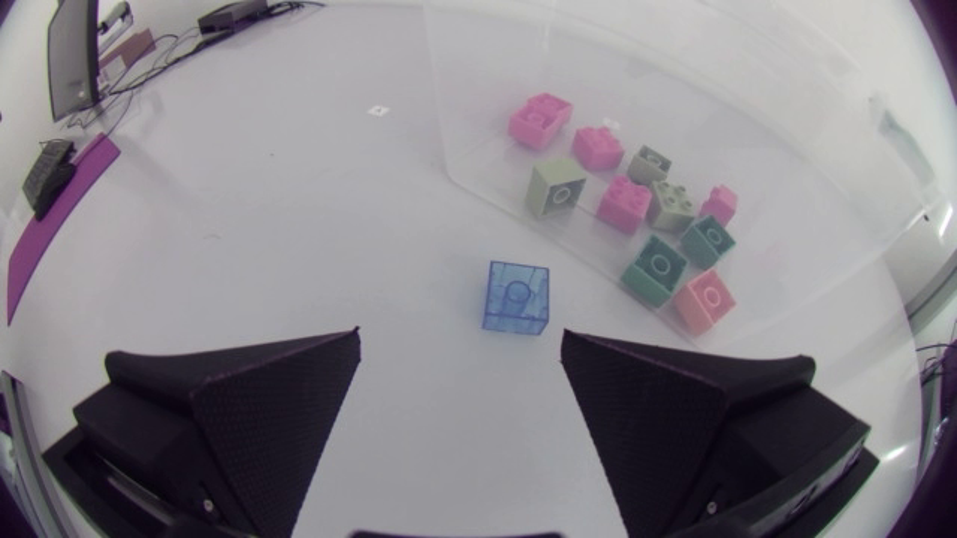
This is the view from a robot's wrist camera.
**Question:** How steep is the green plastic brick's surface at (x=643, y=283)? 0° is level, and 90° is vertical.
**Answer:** 86 degrees.

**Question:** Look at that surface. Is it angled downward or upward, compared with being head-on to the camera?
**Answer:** Downward.

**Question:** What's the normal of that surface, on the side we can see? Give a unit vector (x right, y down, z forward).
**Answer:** (-0.66, 0.64, -0.39)

